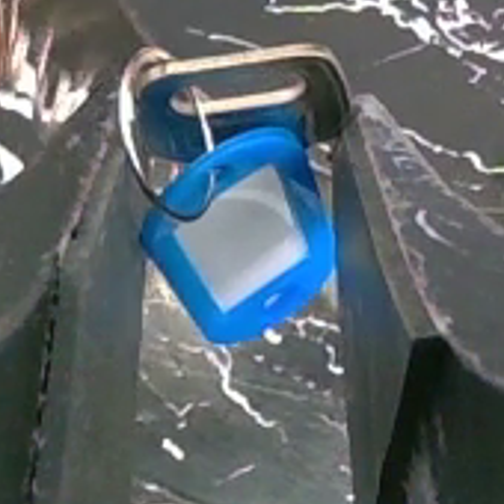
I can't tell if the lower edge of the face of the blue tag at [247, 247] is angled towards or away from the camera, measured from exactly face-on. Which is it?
Away
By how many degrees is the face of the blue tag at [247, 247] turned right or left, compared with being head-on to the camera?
15 deg right
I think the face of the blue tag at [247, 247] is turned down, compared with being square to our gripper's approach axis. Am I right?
No
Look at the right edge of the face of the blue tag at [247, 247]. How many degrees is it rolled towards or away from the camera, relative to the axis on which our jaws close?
14 deg away
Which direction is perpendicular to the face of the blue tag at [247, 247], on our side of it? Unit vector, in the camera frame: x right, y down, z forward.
x=0.24, y=0.38, z=-0.89
